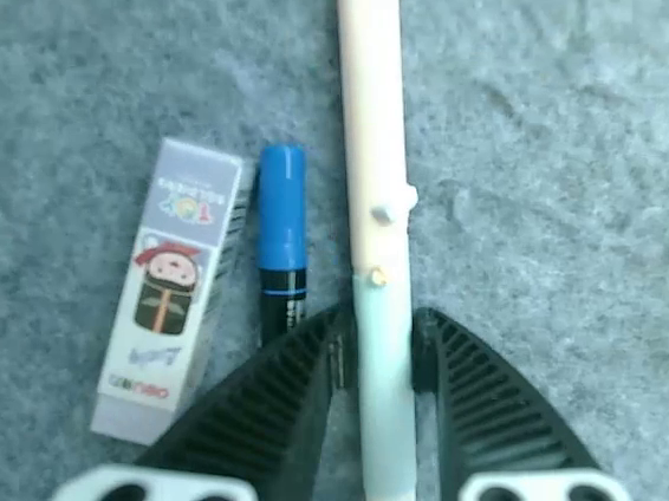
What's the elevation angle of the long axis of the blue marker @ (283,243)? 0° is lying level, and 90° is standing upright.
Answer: 3 degrees.
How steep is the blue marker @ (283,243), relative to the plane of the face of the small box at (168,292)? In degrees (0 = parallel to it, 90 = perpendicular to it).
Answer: 4 degrees.
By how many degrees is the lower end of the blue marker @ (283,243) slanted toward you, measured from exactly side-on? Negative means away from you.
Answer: -12
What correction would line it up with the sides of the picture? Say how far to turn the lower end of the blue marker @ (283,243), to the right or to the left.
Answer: 0 degrees.
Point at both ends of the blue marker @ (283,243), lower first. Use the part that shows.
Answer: (282,345) and (283,144)
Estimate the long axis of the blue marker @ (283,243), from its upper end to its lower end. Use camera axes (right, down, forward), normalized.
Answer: x=-0.02, y=0.98, z=0.22
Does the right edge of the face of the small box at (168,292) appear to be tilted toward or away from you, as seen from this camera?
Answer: Toward.
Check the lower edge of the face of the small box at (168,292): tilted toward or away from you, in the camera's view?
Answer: Away.
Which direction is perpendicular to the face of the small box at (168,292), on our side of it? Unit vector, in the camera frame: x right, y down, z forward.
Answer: x=-0.07, y=0.16, z=-0.99
